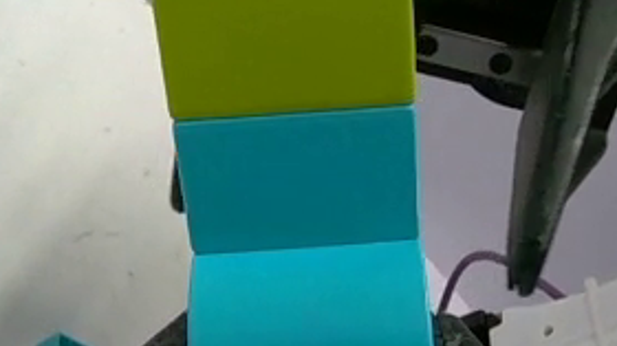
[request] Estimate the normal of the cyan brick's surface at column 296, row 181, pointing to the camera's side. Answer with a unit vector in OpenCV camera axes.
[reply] [-0.03, 0.40, -0.91]
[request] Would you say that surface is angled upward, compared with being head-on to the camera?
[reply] No
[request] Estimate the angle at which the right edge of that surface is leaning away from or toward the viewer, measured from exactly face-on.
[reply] 2 degrees toward the viewer
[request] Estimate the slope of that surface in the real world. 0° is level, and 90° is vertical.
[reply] 77 degrees
